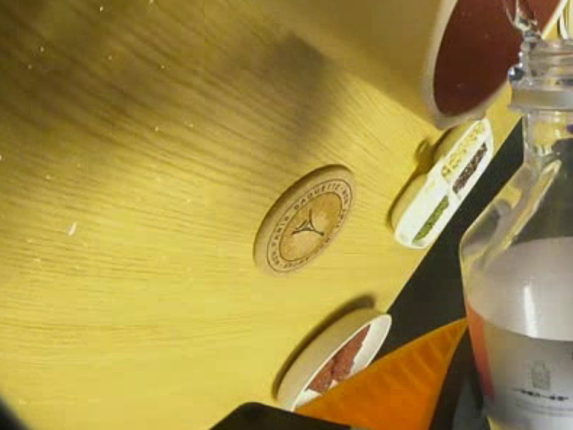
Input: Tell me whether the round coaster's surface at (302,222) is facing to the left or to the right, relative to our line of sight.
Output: to the right
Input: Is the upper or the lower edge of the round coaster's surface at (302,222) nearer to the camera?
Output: the upper edge
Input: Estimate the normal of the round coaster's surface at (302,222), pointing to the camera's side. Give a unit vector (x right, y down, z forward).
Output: x=0.67, y=0.50, z=-0.54
